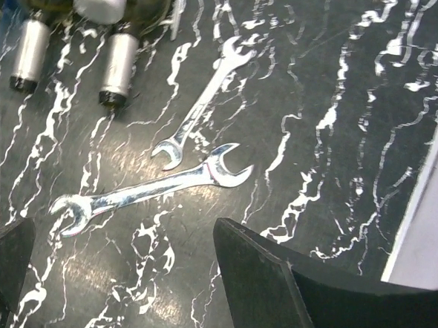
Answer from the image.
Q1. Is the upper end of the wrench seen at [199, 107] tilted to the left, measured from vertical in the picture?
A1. no

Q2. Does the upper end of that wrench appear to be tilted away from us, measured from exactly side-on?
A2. yes

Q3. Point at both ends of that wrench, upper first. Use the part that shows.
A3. [243, 39] and [159, 167]

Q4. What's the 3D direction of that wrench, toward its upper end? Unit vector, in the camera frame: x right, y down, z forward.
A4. [0.51, -0.82, 0.24]

